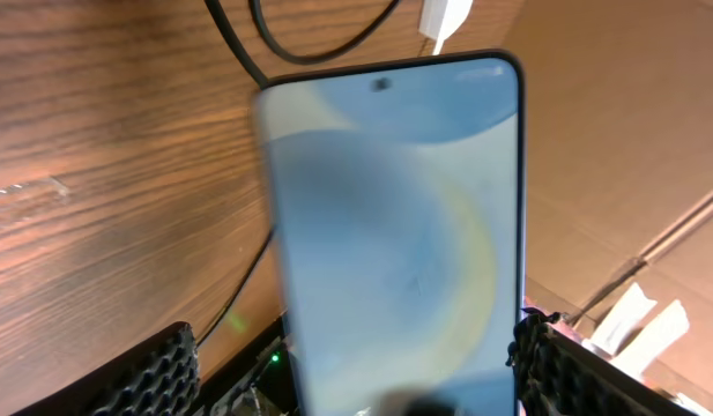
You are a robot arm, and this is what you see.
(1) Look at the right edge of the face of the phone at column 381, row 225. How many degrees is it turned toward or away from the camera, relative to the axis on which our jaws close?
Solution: away by 8°
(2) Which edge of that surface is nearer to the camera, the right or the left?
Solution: left
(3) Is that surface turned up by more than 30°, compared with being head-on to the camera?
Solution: no
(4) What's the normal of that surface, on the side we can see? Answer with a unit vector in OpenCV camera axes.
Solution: (0.16, 0.26, -0.95)
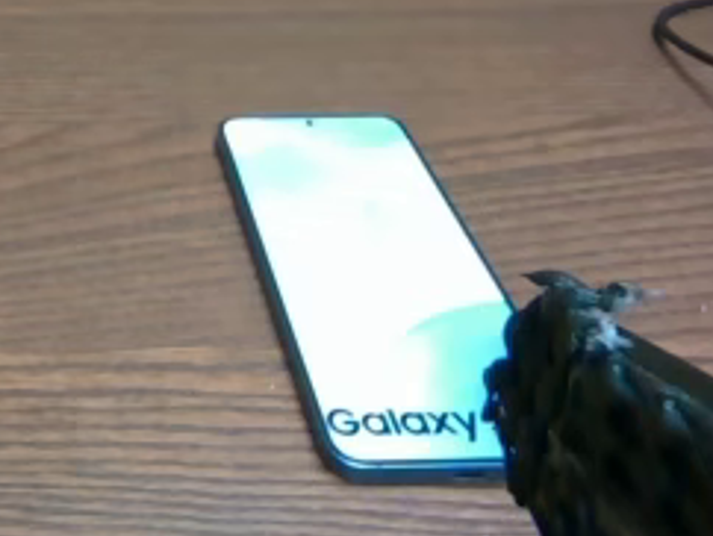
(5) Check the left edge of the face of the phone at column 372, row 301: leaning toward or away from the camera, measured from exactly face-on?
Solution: toward
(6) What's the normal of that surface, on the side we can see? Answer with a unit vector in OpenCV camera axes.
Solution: (0.21, -0.70, -0.68)
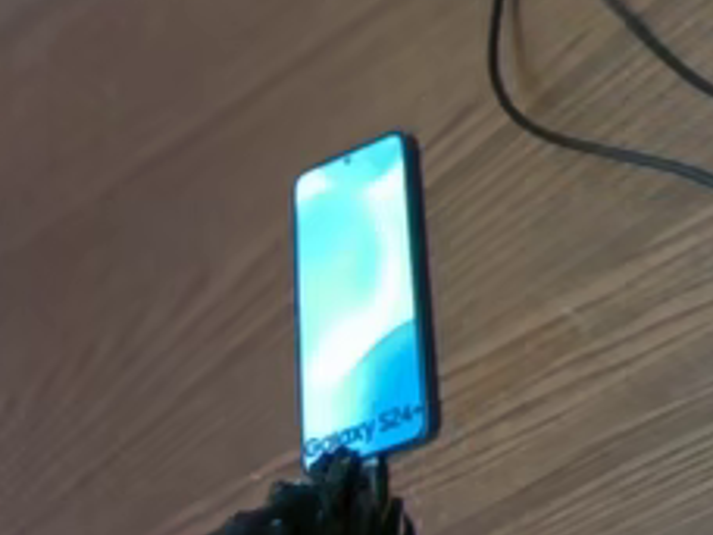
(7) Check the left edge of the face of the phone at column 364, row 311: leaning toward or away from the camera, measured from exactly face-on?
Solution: away
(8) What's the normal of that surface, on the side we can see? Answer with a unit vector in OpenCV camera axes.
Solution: (-0.74, -0.19, -0.65)
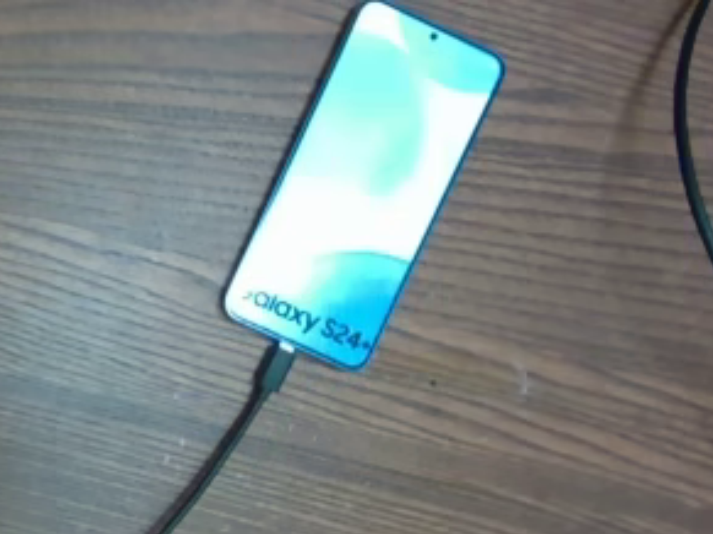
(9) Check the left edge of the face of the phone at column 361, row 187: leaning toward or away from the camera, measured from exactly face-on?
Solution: toward
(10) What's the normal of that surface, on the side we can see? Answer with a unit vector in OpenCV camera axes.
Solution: (0.43, -0.09, -0.90)
